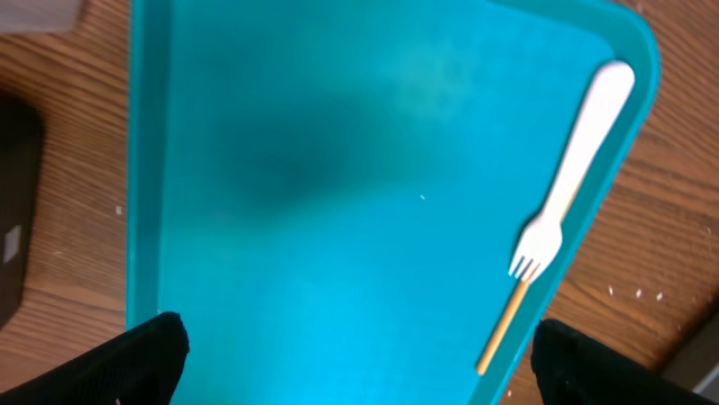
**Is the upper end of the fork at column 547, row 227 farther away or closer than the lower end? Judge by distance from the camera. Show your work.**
Ends: upper column 621, row 61; lower column 479, row 374
Axis, lower to upper (right, down, forward): [0.21, -0.90, -0.37]
Result: closer

